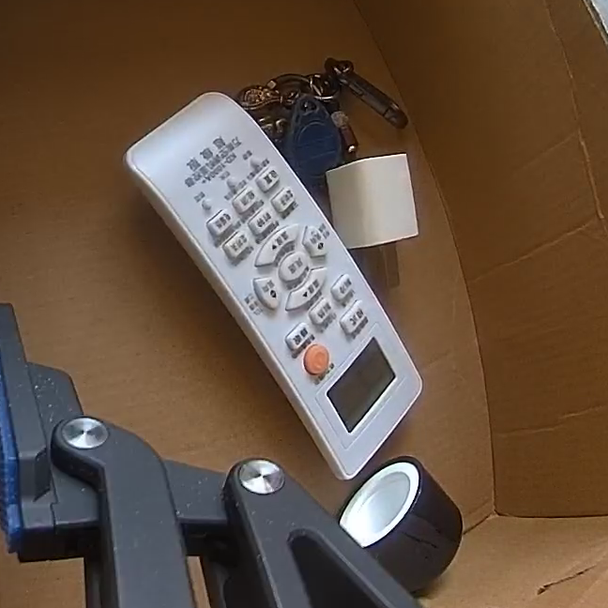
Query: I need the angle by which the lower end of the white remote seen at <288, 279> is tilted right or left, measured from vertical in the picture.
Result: Right by 33°
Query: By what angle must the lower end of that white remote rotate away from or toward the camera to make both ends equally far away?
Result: Turn it toward the camera by 15°
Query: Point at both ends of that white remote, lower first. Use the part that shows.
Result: <388, 451> and <169, 115>
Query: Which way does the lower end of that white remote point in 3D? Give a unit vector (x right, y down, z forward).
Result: x=0.55, y=0.79, z=0.27
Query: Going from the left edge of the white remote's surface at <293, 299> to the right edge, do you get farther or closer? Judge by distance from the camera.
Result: Farther
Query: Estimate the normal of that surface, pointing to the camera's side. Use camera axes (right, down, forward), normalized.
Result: x=0.55, y=-0.10, z=-0.83
